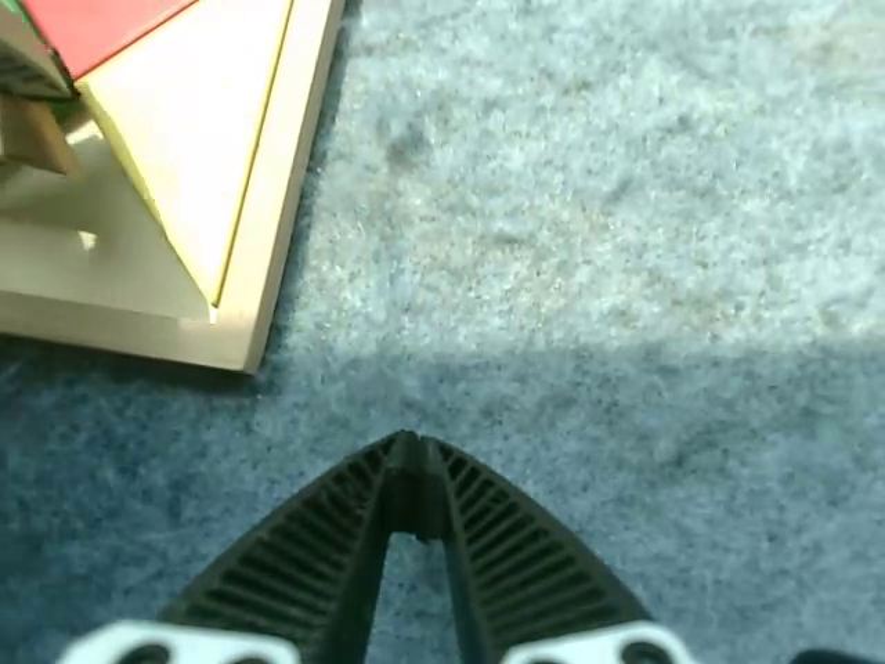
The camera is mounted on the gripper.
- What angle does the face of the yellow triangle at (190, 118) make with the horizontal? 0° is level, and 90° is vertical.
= 1 deg
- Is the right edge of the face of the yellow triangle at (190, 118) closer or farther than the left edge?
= Closer
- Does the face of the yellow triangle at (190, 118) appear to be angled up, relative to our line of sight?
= Yes
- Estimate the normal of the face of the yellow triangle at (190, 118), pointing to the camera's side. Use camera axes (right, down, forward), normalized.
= (-0.08, -0.18, -0.98)
